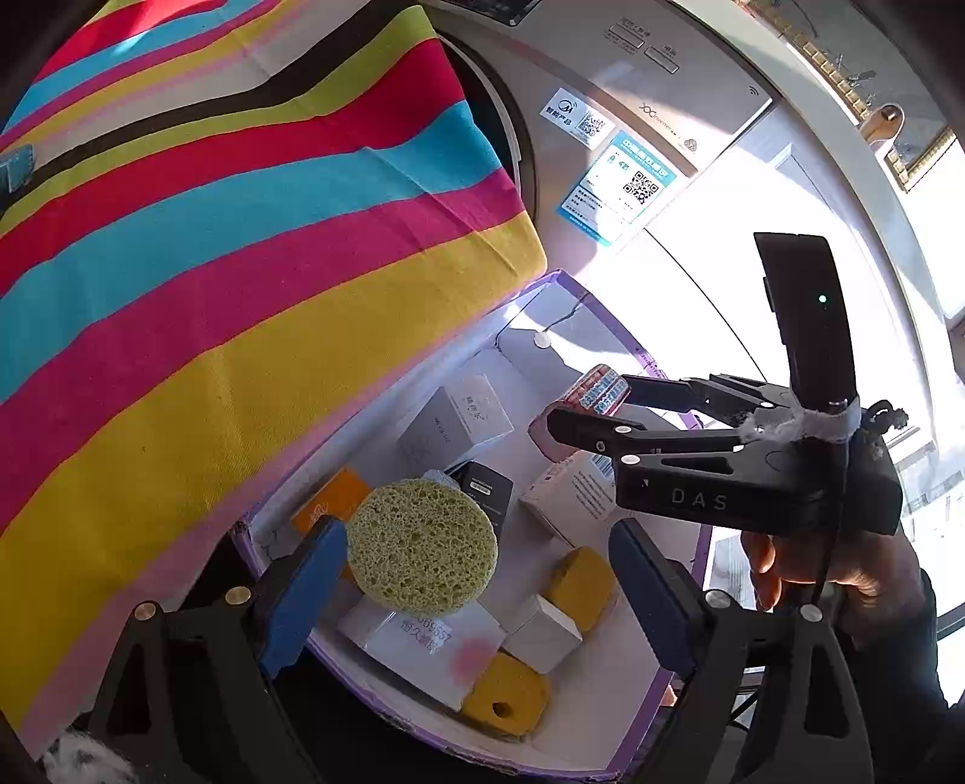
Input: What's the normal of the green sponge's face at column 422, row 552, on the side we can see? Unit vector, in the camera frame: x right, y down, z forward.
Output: x=0.16, y=-0.41, z=-0.89
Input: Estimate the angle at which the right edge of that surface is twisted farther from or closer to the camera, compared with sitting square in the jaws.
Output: 8° farther from the camera
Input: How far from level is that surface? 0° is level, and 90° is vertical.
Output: 21°
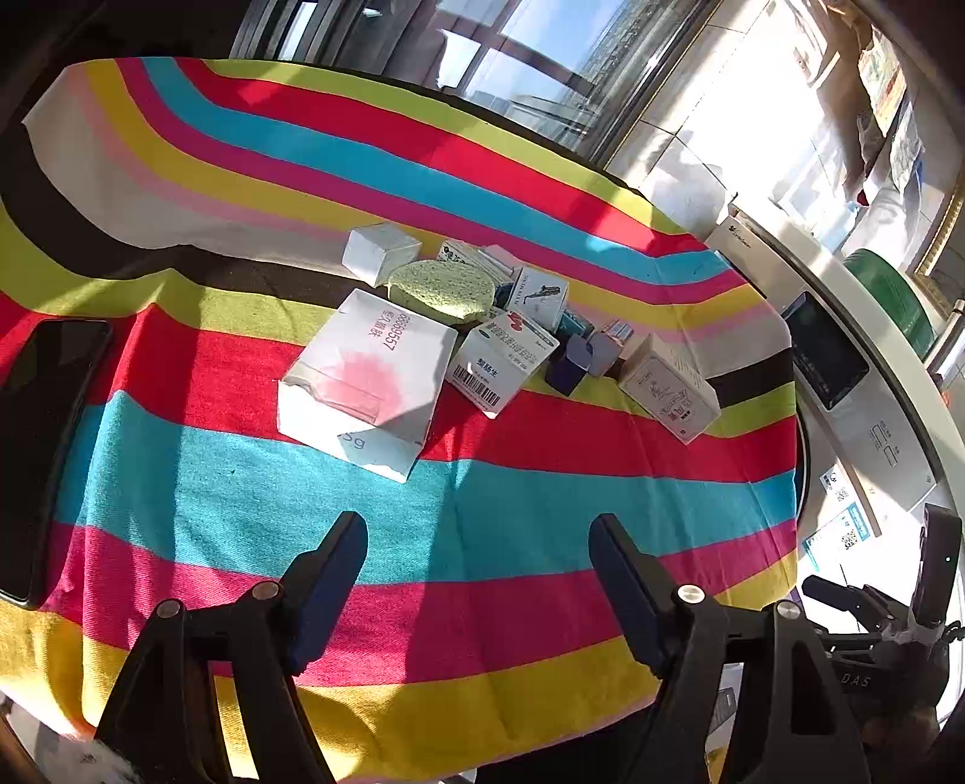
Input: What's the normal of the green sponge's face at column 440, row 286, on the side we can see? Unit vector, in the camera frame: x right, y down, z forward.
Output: x=0.15, y=-0.70, z=-0.70
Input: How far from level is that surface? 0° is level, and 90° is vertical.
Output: 17°
